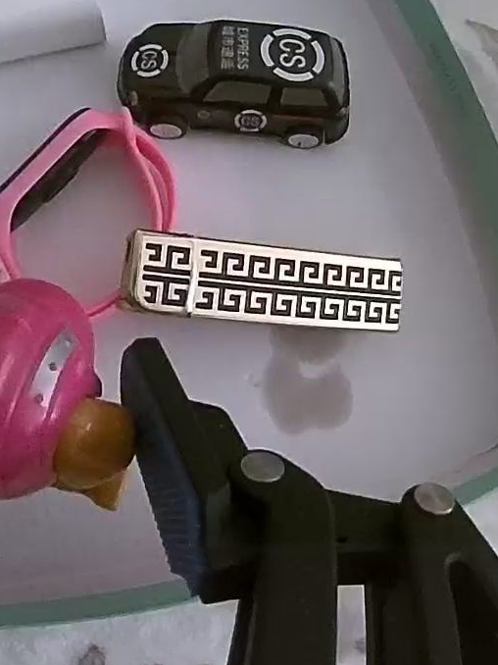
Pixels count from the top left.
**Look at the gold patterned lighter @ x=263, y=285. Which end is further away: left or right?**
The right end.

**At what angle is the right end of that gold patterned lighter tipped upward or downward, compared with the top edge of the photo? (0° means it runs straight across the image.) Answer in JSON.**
{"direction": "down", "degrees": 6}

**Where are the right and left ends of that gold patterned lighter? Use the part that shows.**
x=403, y=300 and x=122, y=268

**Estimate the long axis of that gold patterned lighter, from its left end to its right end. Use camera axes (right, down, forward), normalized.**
[0.93, 0.10, 0.35]

